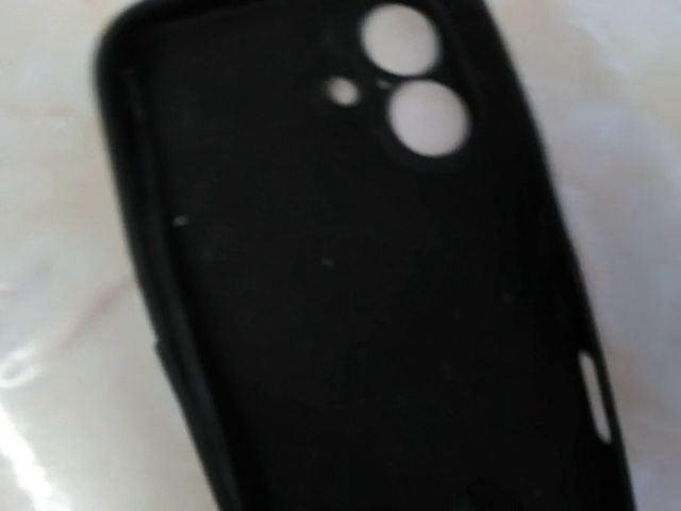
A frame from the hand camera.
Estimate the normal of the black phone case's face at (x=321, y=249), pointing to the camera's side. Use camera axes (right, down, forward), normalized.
[0.17, -0.07, -0.98]
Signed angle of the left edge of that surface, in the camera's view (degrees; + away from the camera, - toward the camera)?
-8
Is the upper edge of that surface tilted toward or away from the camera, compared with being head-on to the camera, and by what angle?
Away from the camera by 5°.
